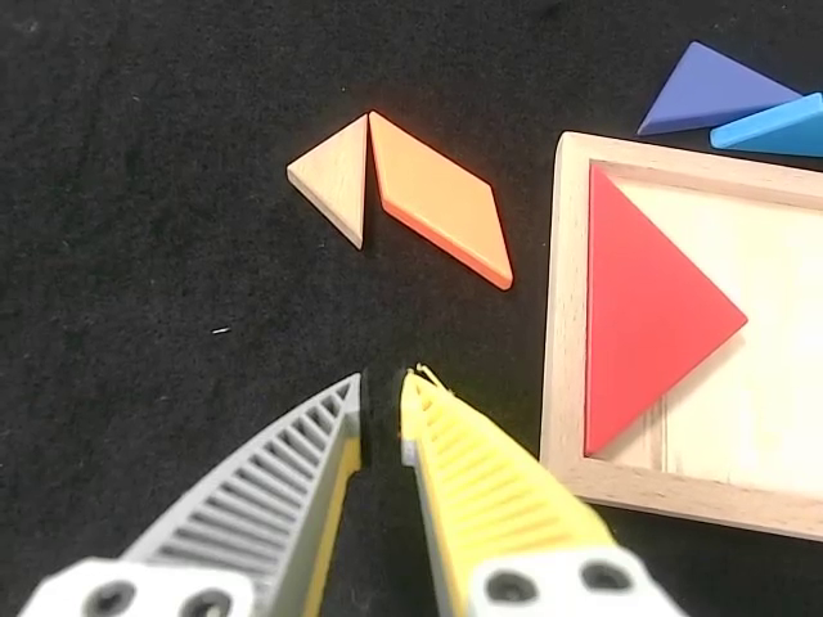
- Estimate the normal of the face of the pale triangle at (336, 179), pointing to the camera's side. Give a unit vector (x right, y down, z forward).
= (0.06, -0.36, -0.93)
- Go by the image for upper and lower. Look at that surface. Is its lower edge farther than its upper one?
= no
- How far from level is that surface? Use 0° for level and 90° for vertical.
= 2°
